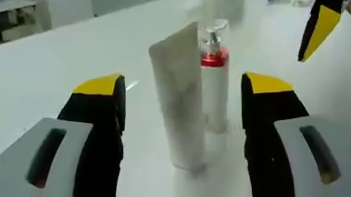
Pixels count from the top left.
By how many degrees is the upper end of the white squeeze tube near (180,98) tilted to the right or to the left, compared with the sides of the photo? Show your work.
Ends: upper (170,25); lower (191,170)
Result: Left by 8°.
